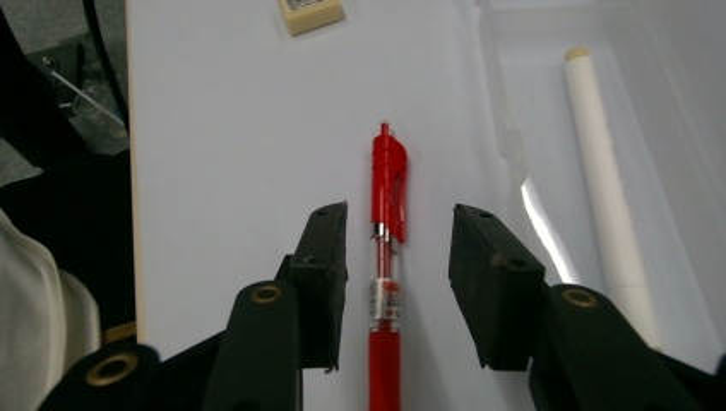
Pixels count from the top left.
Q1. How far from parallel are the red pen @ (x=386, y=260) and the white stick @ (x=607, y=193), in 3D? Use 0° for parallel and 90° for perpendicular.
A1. 1°

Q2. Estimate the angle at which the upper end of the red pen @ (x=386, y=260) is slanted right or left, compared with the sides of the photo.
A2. right by 2°

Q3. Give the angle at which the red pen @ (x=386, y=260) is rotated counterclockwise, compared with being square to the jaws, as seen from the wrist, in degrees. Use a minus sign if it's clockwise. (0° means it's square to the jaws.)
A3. -4

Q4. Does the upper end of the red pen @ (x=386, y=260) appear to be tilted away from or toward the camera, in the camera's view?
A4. away

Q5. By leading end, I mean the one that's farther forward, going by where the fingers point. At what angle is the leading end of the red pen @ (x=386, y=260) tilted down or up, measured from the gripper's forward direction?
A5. up by 48°

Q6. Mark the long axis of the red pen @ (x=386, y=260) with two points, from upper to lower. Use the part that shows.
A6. (x=391, y=124) and (x=381, y=410)

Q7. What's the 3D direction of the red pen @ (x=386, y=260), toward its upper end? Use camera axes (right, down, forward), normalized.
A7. x=0.06, y=-0.91, z=0.41

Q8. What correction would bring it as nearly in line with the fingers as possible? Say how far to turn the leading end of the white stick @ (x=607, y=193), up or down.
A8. turn it down by 49°

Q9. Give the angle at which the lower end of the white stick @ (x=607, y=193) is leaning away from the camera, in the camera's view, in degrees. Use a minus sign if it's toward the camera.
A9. -26

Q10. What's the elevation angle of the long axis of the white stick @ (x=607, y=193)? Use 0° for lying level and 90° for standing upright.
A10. 1°

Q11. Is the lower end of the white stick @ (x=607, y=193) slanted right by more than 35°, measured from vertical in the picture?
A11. nope

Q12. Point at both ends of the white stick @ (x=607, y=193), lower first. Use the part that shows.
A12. (x=643, y=349) and (x=573, y=48)

